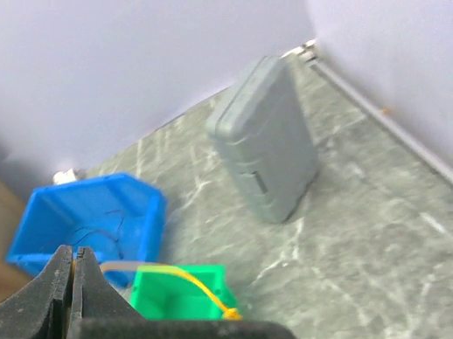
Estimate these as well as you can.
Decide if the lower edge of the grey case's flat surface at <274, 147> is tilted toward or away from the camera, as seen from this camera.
Away from the camera
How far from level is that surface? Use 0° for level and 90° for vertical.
86°
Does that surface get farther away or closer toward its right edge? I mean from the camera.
Farther away
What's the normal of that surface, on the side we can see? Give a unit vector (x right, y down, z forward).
x=0.79, y=0.20, z=-0.58
